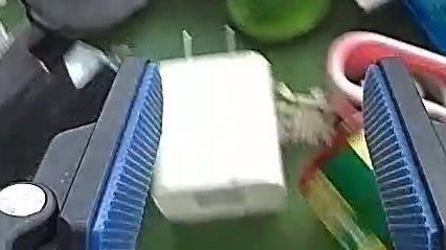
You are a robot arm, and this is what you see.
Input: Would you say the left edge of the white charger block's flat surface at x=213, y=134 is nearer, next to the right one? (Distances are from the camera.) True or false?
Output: False
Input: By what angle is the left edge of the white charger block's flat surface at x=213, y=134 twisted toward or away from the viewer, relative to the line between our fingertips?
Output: Away by 6 degrees
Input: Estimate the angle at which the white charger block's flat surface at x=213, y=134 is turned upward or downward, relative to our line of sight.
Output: Up by 28 degrees
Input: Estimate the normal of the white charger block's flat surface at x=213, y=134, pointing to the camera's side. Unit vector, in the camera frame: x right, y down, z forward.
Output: (-0.15, -0.48, -0.87)
